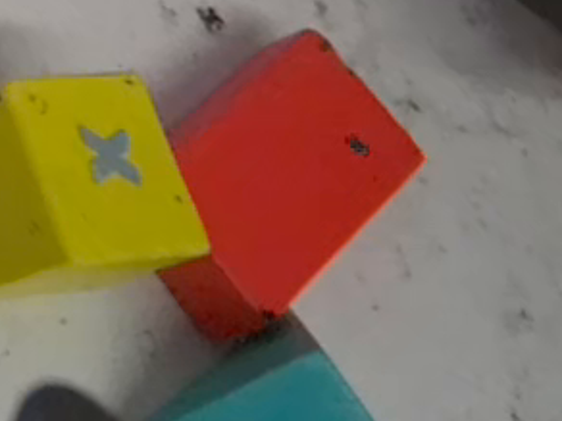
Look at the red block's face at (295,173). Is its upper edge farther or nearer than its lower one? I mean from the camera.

Farther.

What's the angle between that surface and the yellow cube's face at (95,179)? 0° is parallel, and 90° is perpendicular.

2 deg.

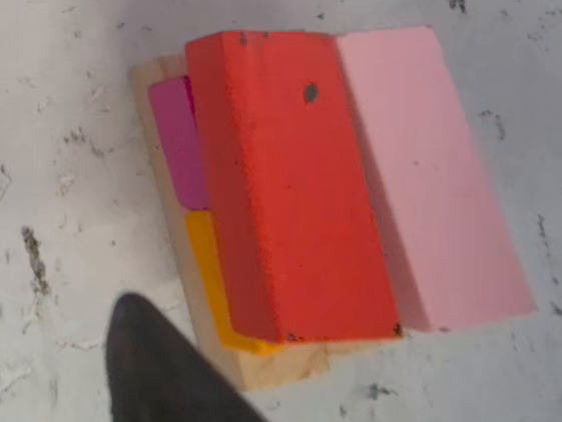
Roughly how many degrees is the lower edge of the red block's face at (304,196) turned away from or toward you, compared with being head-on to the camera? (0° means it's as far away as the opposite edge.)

5 deg toward.

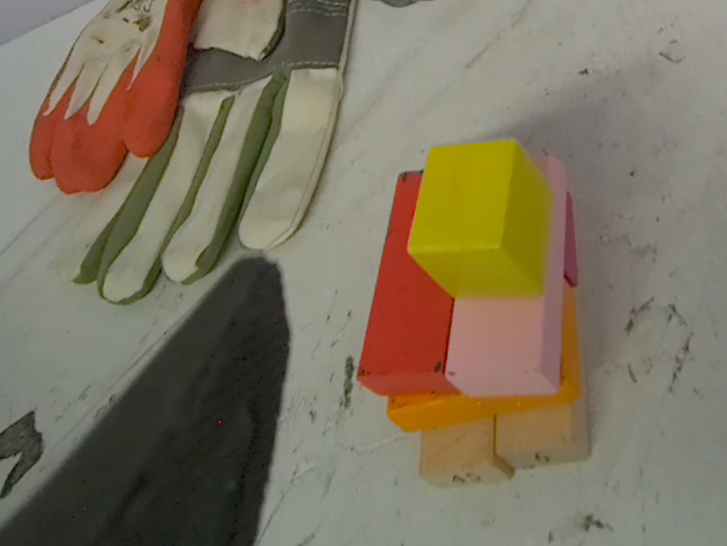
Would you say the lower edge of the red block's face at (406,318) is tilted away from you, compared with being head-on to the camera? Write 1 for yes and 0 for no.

0

